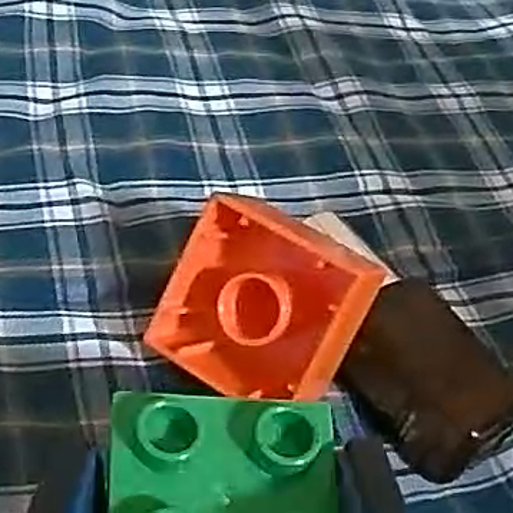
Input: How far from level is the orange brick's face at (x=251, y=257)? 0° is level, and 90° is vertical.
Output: 55°.
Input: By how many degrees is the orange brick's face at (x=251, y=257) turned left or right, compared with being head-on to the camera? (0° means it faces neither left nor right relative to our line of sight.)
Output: Left by 22°.
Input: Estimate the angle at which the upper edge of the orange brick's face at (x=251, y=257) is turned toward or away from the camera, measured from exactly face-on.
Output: Toward the camera by 1°.
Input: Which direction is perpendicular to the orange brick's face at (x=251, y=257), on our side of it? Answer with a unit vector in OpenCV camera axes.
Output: x=-0.38, y=0.01, z=-0.93
